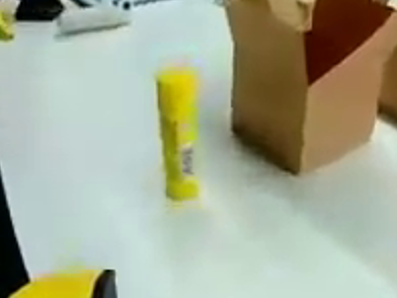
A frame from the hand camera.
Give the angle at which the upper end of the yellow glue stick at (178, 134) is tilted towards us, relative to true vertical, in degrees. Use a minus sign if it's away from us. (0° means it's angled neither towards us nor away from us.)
-1

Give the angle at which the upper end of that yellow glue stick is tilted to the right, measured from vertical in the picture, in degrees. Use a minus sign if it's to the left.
-3

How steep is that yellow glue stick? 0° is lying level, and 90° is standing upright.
89 degrees

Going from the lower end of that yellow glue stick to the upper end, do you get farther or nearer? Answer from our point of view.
nearer

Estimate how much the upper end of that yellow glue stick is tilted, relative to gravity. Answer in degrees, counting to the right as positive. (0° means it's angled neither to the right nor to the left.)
1

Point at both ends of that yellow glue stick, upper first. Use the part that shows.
(176, 67) and (181, 200)

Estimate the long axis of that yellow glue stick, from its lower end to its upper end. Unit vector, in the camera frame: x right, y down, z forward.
(-0.01, -0.83, -0.55)

